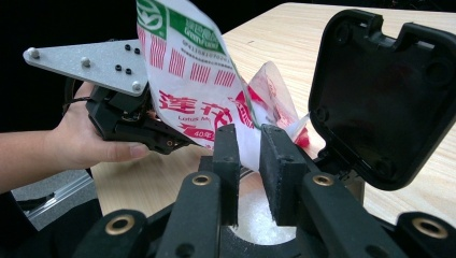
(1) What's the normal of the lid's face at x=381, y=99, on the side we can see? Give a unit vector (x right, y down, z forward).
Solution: [-0.96, 0.21, -0.18]
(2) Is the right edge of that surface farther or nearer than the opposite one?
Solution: Nearer.
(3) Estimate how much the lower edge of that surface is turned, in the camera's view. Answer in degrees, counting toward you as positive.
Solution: -13
